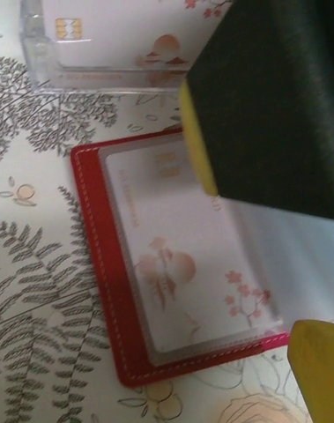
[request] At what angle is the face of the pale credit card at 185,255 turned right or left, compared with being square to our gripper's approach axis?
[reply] 4 deg right
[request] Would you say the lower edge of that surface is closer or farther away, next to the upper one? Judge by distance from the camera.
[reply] closer
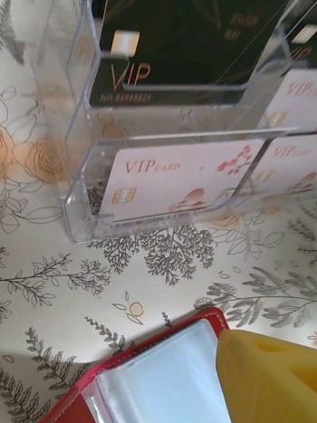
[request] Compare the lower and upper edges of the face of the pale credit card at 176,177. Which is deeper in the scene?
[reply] lower
